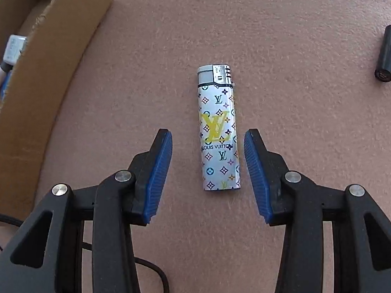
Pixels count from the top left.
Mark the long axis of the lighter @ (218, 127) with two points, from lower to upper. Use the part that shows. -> (221, 190) and (214, 64)
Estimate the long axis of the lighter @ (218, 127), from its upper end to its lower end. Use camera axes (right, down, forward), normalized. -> (0.03, 1.00, -0.06)
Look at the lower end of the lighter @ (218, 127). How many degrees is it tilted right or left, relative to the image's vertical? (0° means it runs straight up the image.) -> 3° right.
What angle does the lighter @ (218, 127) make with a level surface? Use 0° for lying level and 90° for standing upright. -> 2°.
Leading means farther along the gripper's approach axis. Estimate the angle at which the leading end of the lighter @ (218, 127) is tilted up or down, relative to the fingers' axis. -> 54° up.
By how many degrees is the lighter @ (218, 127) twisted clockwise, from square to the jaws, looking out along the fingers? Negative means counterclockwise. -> -3
